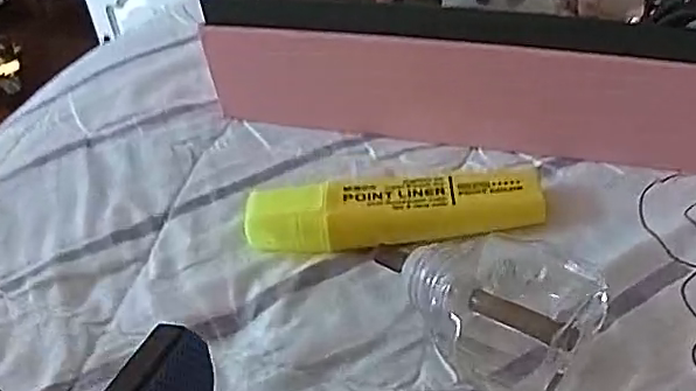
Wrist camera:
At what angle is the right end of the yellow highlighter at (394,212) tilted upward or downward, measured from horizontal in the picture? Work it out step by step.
Ends: right (544,191); left (244,230)
Result: 8 degrees up.
